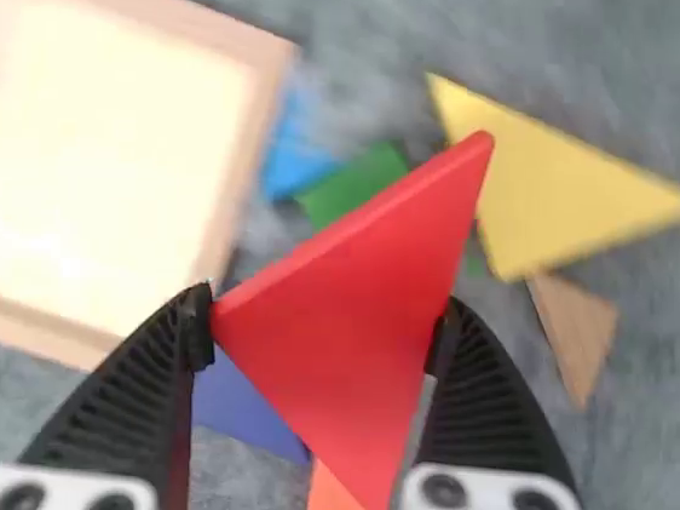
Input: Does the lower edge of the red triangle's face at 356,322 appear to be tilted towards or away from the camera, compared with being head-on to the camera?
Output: away
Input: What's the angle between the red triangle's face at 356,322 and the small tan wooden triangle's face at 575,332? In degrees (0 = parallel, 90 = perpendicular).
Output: 23 degrees
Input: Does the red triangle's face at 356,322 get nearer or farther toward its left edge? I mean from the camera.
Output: nearer
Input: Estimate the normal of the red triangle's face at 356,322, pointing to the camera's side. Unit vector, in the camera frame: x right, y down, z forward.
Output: [0.27, 0.56, -0.78]
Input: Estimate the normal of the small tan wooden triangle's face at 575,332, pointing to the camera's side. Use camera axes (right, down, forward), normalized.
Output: [0.10, 0.25, -0.96]
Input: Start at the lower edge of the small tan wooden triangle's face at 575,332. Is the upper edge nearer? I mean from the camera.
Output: yes
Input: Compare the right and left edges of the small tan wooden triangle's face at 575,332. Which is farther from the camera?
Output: right
